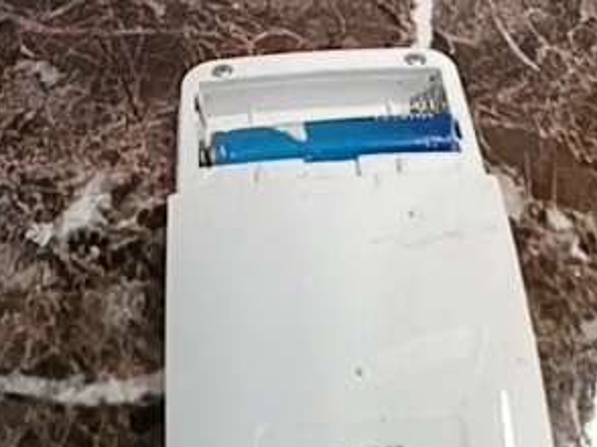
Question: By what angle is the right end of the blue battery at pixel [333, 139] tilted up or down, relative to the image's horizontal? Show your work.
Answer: Ends: right [458, 134]; left [209, 152]
Result: Up by 4 deg.

